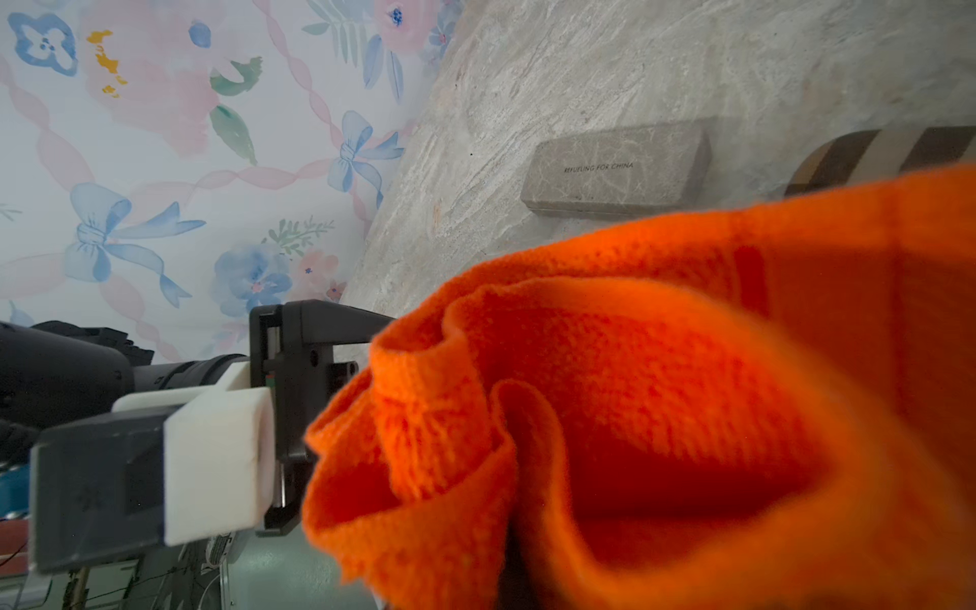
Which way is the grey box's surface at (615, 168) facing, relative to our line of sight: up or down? up
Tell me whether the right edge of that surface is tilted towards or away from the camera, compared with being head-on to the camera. towards the camera
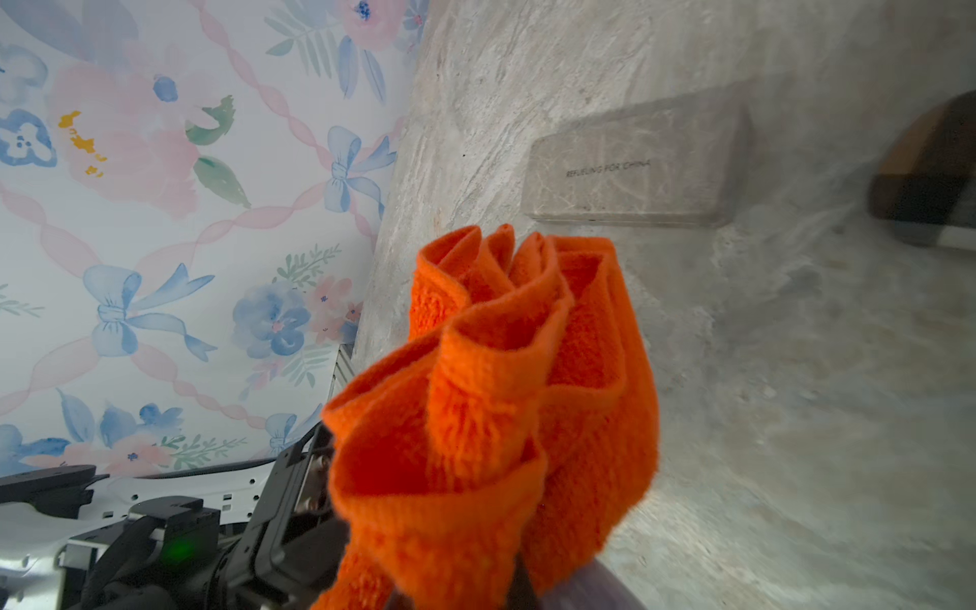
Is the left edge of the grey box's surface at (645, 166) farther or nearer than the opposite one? farther
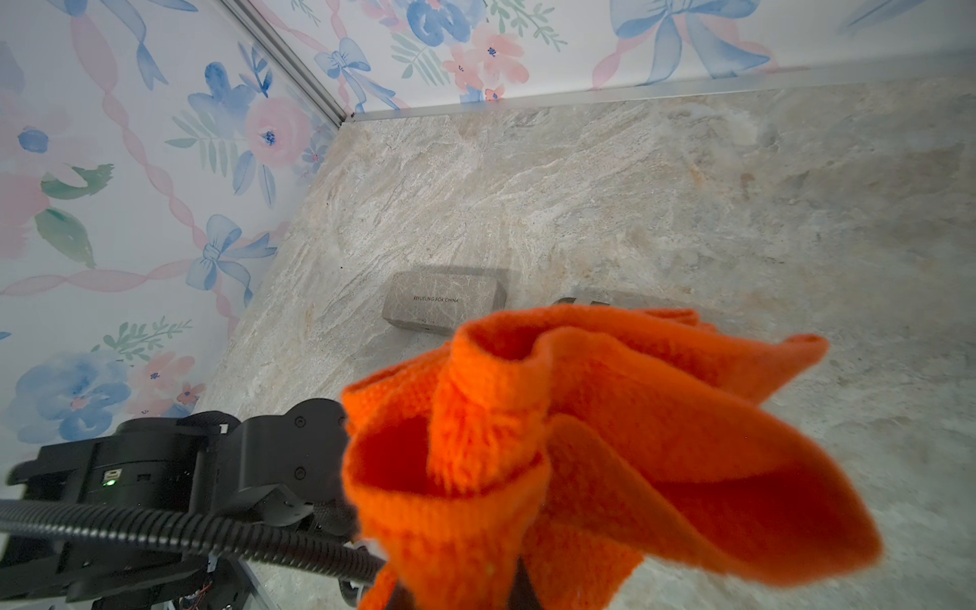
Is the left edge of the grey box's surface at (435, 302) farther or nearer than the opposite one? farther
